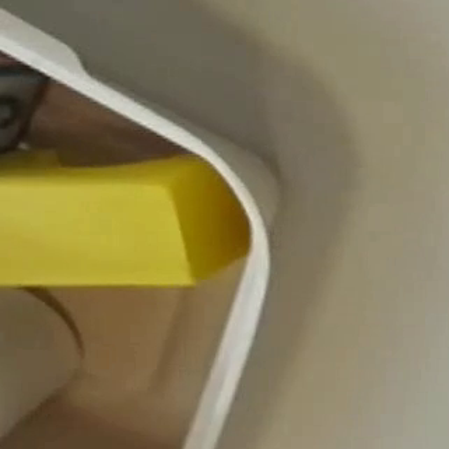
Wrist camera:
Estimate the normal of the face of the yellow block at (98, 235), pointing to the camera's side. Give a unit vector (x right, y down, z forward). [-0.51, 0.35, -0.79]
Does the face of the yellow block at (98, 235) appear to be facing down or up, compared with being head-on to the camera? down
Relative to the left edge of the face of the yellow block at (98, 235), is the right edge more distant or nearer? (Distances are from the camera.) nearer
